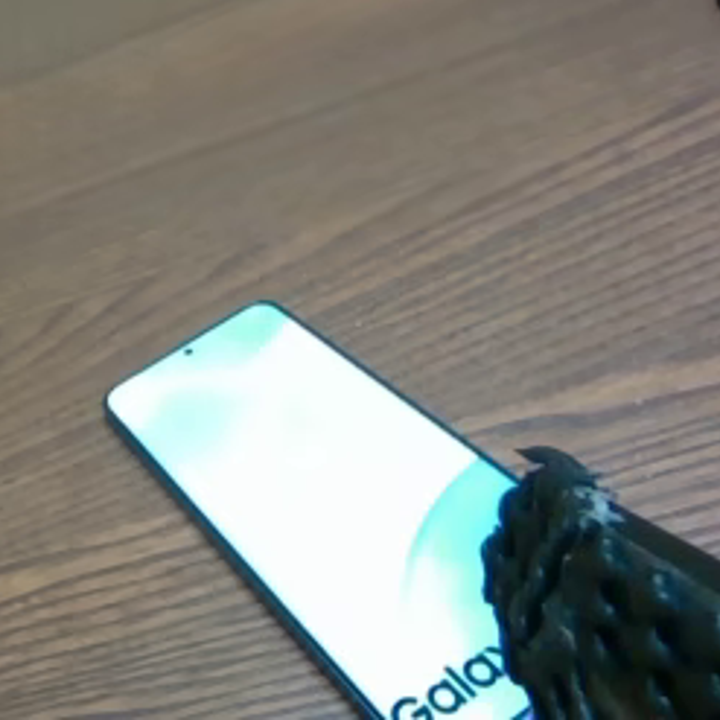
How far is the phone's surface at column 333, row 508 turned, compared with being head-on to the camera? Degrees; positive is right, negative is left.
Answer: -8
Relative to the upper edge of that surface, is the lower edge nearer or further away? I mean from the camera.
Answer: nearer
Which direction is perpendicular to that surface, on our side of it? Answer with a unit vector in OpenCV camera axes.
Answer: x=-0.11, y=-0.71, z=-0.70
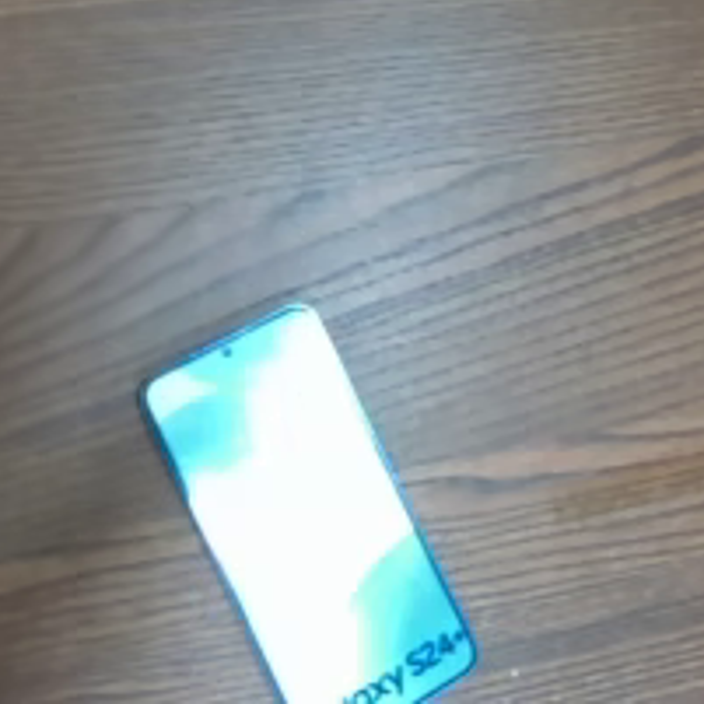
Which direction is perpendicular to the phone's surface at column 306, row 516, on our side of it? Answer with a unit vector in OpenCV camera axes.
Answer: x=0.15, y=0.00, z=-0.99
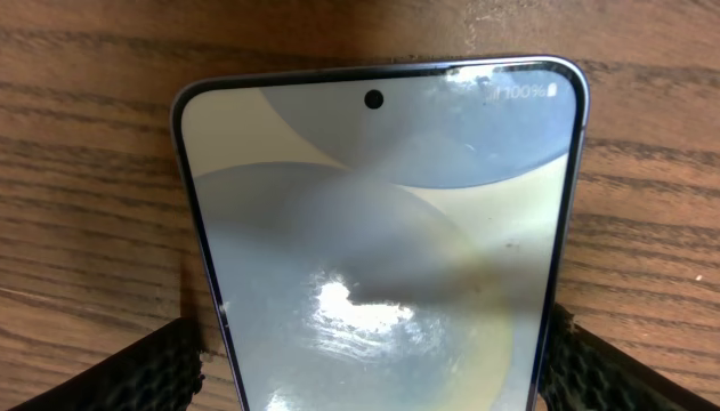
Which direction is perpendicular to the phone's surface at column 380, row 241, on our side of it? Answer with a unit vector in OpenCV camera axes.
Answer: x=-0.01, y=0.37, z=-0.93
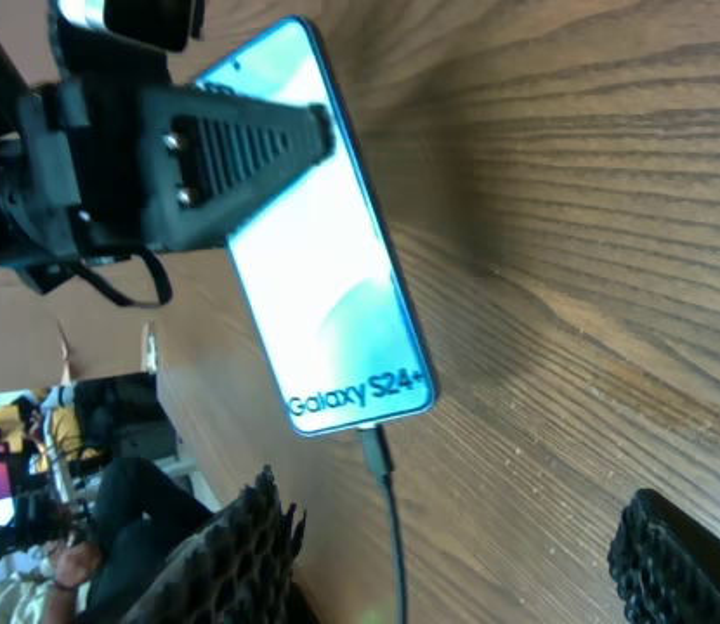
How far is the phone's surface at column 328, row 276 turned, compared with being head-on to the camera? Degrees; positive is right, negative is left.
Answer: -36
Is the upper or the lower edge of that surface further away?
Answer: the lower edge
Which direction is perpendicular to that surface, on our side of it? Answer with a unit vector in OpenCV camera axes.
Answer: x=-0.54, y=0.23, z=-0.81
